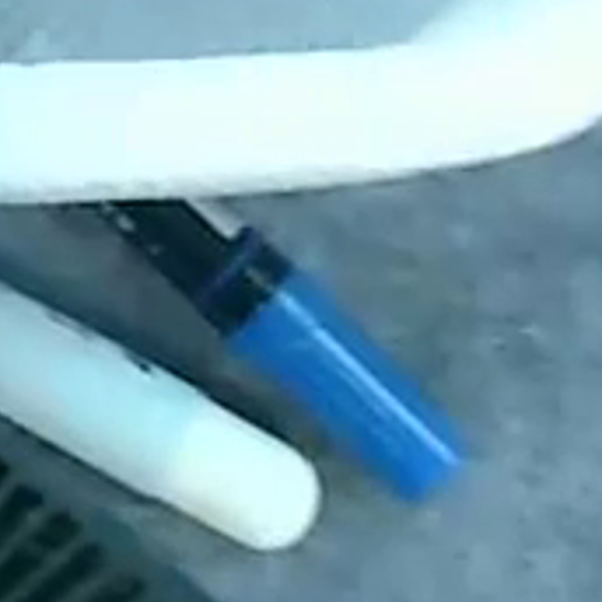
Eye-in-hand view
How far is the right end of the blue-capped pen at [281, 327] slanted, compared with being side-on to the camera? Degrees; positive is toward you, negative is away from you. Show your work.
Ends: right [451, 480]; left [122, 186]
Axis, left to right (right, down, forward): x=0.71, y=0.64, z=0.30
Result: -18
